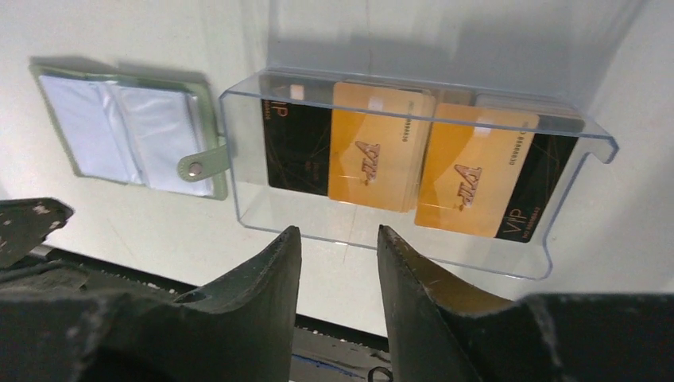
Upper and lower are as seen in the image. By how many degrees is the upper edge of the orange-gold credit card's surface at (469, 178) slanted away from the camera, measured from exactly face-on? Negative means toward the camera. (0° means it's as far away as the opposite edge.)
-30
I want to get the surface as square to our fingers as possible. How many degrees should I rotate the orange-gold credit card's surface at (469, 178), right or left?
Turn it 14° right
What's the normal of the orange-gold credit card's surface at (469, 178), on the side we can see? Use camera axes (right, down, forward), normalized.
[-0.23, 0.53, -0.82]
